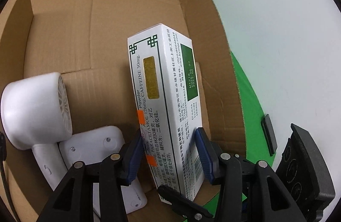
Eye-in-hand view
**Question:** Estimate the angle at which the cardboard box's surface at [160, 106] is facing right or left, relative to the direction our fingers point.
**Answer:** 24° left

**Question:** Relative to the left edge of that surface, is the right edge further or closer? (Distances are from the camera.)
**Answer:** closer

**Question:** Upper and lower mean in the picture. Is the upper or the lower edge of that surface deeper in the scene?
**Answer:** lower

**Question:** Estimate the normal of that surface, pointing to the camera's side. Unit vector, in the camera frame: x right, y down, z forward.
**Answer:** x=-0.40, y=0.26, z=-0.88

